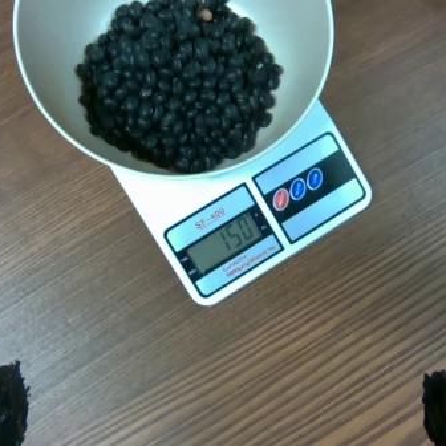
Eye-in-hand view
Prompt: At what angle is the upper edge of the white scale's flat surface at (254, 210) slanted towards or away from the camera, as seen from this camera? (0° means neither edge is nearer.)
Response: away from the camera by 2°

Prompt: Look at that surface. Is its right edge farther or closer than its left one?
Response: farther

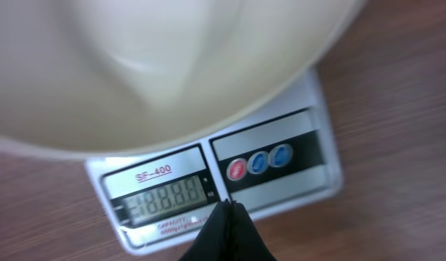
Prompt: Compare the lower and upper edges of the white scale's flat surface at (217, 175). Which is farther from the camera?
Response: the lower edge

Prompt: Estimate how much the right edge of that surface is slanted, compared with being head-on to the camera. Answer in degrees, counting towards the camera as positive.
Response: 2

